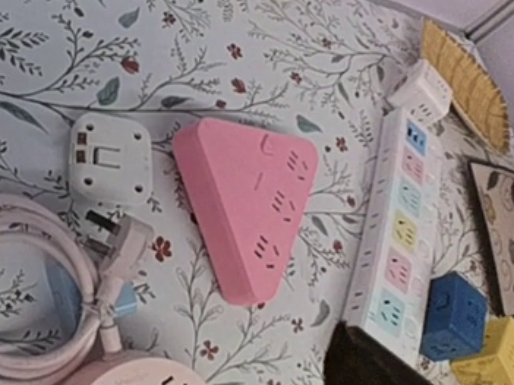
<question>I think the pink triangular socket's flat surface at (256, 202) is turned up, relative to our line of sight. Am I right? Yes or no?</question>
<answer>yes</answer>
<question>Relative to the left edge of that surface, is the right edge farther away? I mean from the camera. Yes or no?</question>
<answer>yes</answer>
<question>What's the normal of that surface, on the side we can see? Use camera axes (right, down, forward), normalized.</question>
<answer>(0.72, -0.23, -0.66)</answer>
